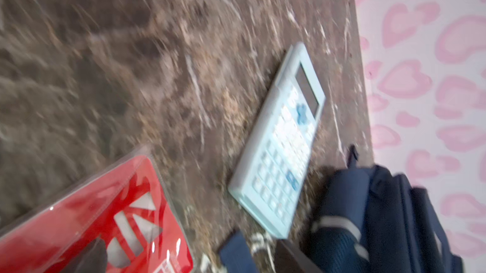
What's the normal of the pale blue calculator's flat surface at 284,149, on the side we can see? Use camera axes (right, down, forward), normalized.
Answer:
(0.79, -0.02, -0.61)
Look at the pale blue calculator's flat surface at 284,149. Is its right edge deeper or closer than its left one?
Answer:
deeper
